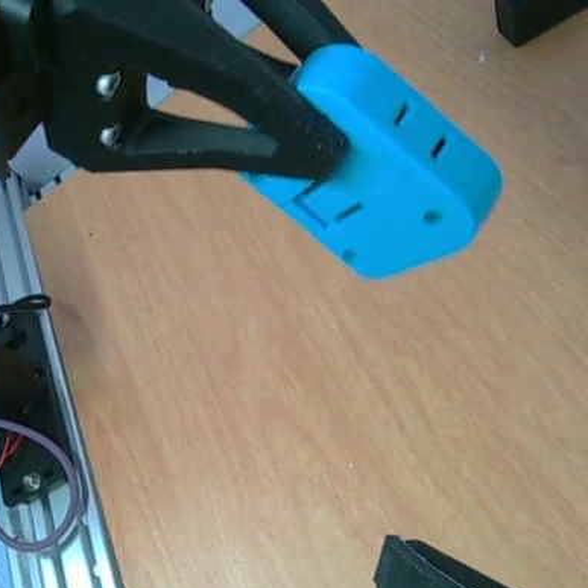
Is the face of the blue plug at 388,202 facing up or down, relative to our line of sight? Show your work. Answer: Normal (right, down, forward): [-0.42, 0.74, -0.53]
Result: Down.
